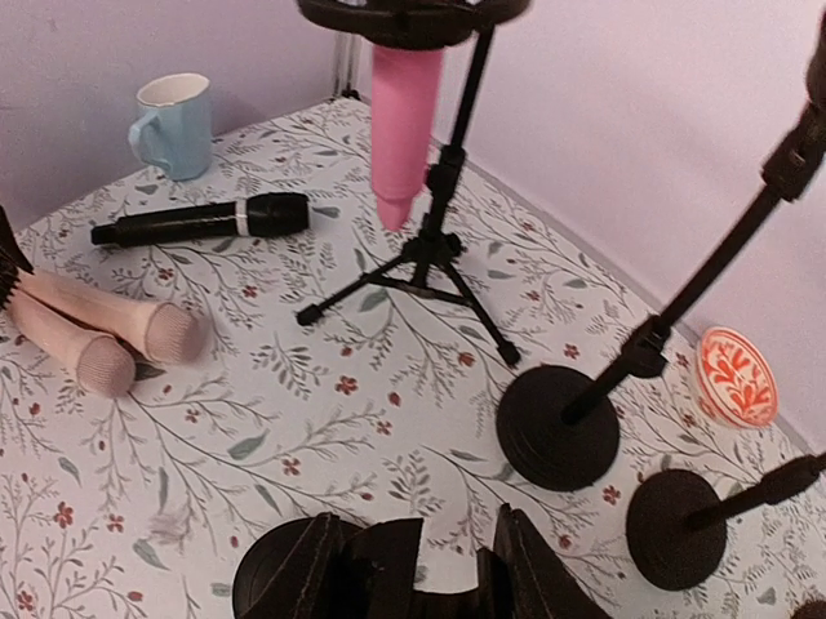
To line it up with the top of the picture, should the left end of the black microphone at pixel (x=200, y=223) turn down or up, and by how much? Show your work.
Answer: Ends: left (x=91, y=238); right (x=308, y=213)
Result: turn it 7 deg up
